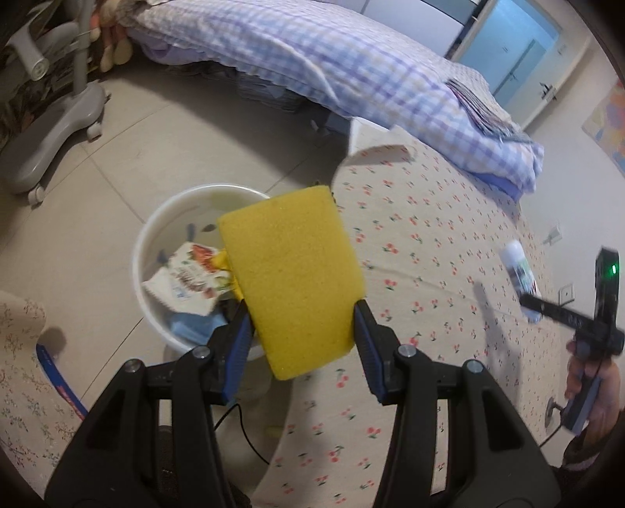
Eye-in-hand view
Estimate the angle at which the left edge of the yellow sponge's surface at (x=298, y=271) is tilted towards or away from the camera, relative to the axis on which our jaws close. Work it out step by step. Normal (right, down, forward): (0.29, -0.14, -0.95)
Line between the fingertips: (1.00, 0.01, 0.05)
Result: 14 degrees towards
